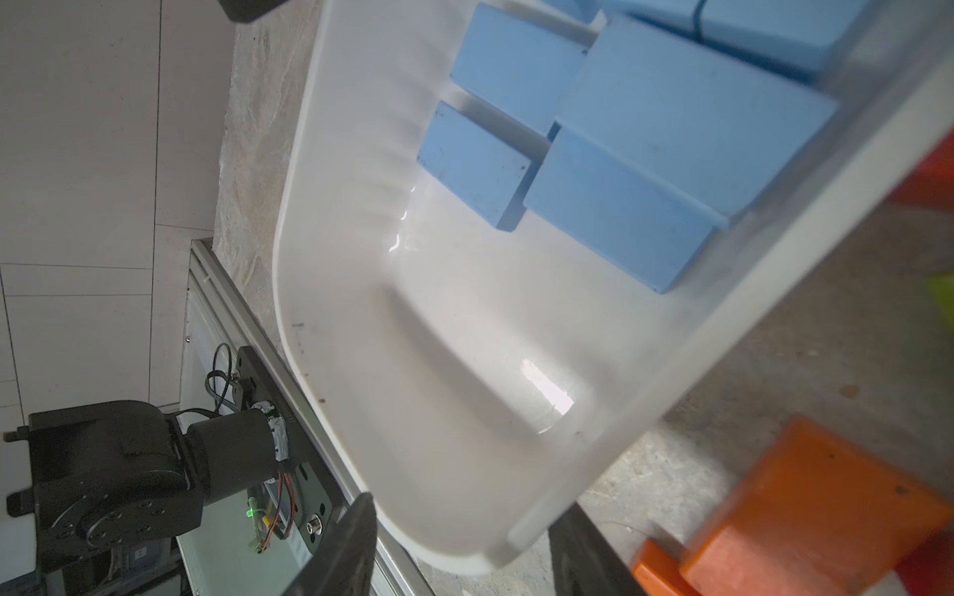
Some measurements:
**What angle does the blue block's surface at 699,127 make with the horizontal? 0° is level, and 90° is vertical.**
4°

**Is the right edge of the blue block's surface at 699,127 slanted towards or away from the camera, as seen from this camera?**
Towards

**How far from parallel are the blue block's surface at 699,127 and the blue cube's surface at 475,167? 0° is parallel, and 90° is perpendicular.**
5°

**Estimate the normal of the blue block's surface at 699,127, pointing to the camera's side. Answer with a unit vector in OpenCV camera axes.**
x=-0.63, y=0.06, z=-0.77

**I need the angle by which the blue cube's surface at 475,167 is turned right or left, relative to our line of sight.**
35° left

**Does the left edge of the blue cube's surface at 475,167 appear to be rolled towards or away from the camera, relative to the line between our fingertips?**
Away

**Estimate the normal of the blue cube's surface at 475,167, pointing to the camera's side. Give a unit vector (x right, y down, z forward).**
x=-0.56, y=0.09, z=-0.82

